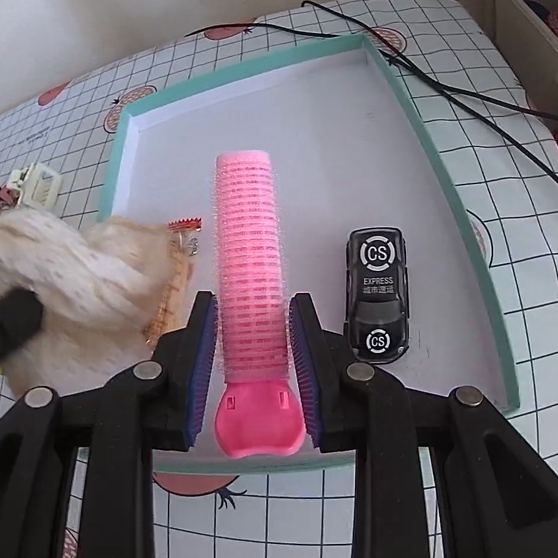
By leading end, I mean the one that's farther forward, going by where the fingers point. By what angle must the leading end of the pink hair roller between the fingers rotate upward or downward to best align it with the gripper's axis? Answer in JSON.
{"turn": "down", "degrees": 54}
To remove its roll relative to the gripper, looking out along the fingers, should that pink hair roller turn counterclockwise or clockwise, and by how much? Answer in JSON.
{"turn": "CW", "degrees": 6}
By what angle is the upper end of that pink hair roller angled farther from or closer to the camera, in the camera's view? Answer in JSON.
{"direction": "farther", "degrees": 7}
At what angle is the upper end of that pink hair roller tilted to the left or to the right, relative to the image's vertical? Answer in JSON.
{"direction": "left", "degrees": 5}
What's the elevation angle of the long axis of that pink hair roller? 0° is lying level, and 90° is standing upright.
13°.
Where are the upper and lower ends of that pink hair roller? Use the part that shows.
(241, 151) and (266, 457)
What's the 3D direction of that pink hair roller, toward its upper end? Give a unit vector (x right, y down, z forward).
[-0.10, -0.98, 0.17]
